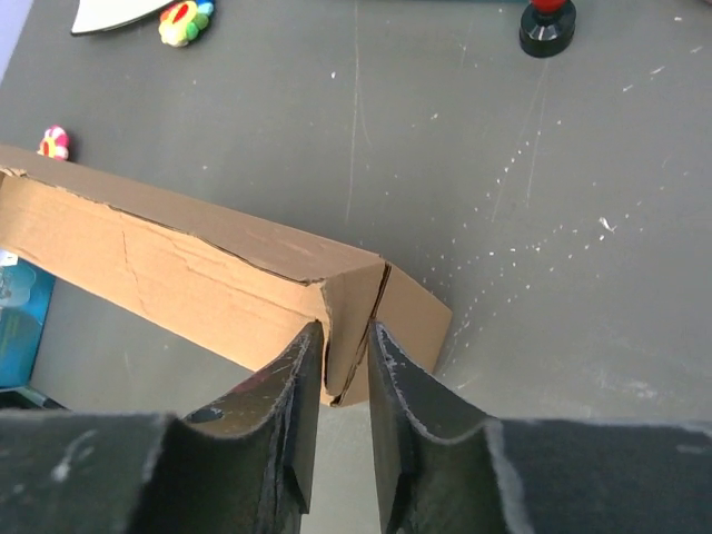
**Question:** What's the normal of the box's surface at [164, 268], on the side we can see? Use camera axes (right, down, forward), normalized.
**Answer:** [-0.41, -0.10, -0.91]

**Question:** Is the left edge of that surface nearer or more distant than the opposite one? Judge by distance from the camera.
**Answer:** more distant

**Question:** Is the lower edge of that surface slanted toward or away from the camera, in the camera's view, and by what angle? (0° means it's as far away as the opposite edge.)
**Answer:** toward the camera by 8 degrees

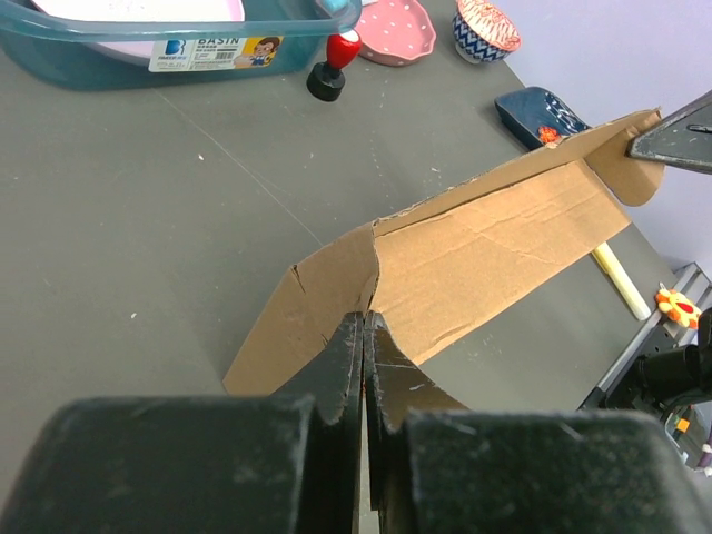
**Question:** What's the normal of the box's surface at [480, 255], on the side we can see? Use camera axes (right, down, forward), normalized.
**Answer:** [0.39, -0.44, -0.81]

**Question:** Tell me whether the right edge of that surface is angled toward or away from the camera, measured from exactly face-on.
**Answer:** away from the camera

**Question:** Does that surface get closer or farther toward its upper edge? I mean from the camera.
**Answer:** farther

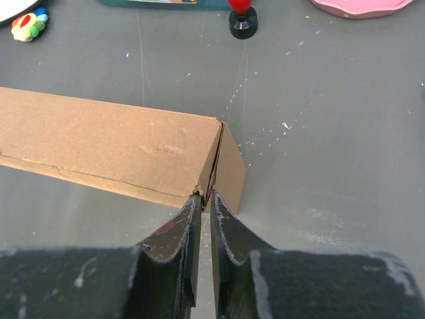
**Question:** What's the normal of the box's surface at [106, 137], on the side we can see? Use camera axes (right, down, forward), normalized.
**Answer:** [-0.16, -0.43, -0.89]

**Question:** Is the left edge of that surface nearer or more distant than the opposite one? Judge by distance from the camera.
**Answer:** more distant

